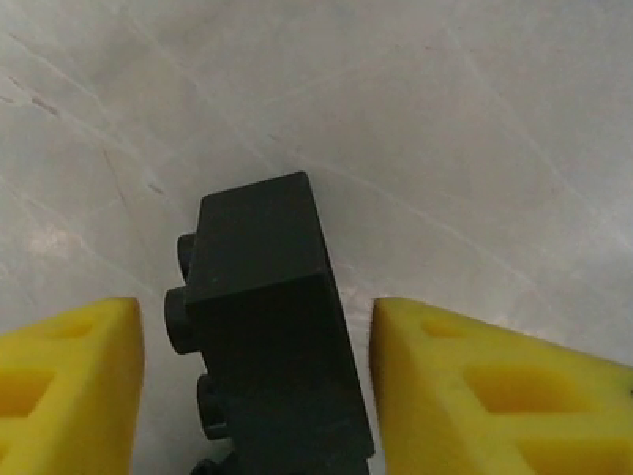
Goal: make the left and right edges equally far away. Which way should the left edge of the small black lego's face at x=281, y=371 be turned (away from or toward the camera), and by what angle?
turn it 1 deg away from the camera
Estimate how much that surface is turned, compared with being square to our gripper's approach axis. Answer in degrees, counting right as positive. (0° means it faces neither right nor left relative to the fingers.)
-2
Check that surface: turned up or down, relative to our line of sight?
down
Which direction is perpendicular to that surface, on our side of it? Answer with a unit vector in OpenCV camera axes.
(0.07, 0.50, -0.87)
